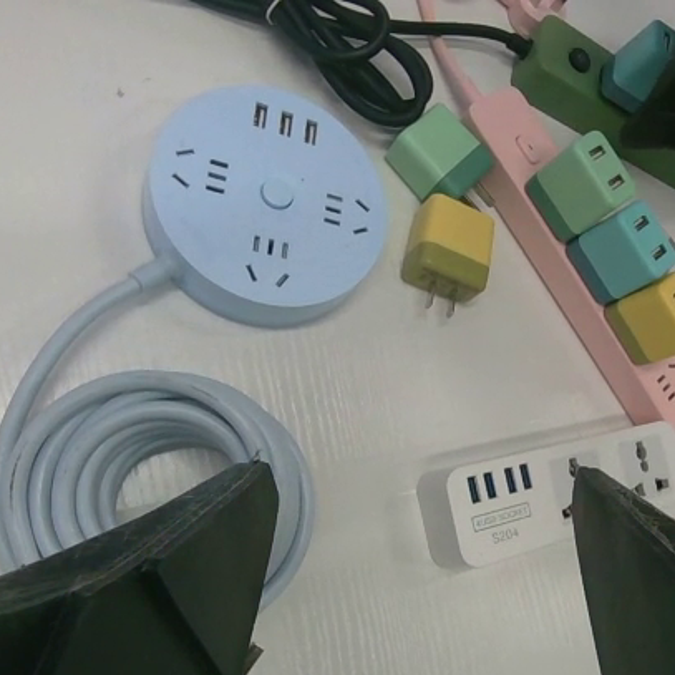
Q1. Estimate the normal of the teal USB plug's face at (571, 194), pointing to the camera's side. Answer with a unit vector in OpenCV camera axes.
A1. x=-0.76, y=0.48, z=-0.44

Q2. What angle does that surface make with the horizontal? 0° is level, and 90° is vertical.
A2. 88 degrees

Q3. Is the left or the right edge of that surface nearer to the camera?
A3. the right edge

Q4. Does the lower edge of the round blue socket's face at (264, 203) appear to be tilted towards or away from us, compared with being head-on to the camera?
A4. towards us

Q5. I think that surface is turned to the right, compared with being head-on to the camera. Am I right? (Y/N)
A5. Y

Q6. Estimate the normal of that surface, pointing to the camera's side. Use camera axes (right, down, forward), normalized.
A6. x=0.32, y=-0.27, z=-0.91

